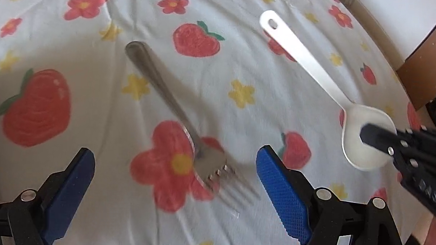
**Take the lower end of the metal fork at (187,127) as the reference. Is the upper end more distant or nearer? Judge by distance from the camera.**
More distant.

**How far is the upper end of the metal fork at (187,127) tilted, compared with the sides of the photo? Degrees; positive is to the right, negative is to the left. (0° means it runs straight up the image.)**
-33

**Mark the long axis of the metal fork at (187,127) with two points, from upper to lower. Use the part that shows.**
(131,41) and (243,211)

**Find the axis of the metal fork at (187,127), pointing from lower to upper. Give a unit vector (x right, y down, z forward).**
(-0.57, -0.80, 0.19)

